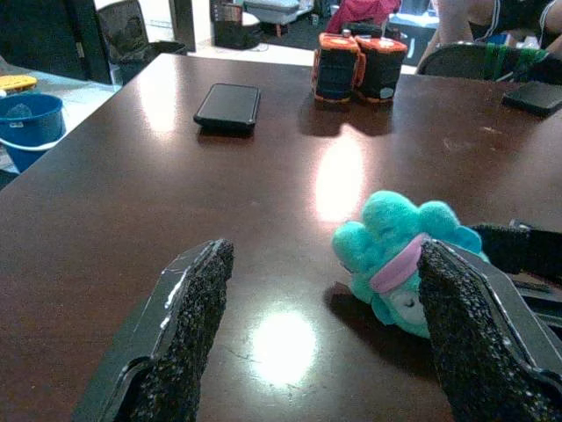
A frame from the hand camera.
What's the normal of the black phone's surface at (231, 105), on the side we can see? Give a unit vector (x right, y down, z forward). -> (0.08, -0.81, -0.58)
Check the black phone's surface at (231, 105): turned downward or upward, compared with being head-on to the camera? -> up
